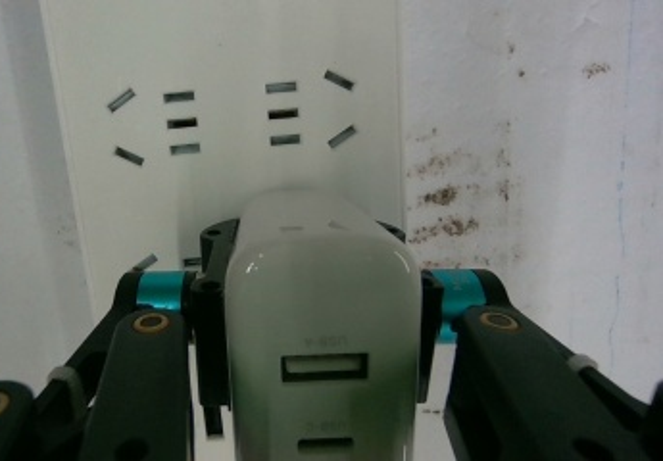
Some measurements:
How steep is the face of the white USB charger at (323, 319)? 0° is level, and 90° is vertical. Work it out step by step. Normal (right, down, forward): x=0.20, y=0.24, z=-0.95
Up: x=0.18, y=0.19, z=-0.96
Result: 3 degrees
